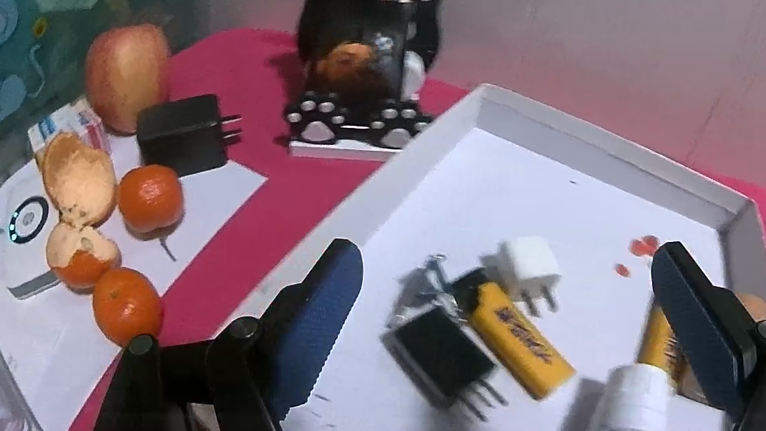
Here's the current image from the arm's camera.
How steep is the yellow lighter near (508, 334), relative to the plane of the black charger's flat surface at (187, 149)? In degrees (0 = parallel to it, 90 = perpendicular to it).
86°.

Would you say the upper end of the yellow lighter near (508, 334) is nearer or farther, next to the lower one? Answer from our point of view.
Farther.

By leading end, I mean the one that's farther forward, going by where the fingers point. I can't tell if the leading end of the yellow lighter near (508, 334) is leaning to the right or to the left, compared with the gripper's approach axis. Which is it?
Left.

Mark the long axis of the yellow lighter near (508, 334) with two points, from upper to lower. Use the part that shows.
(461, 277) and (556, 389)

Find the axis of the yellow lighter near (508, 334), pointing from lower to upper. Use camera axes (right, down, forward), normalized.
(-0.45, -0.69, 0.57)

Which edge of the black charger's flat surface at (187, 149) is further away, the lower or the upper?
The lower edge.

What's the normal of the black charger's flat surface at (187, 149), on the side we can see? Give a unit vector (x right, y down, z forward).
(0.47, 0.64, -0.60)

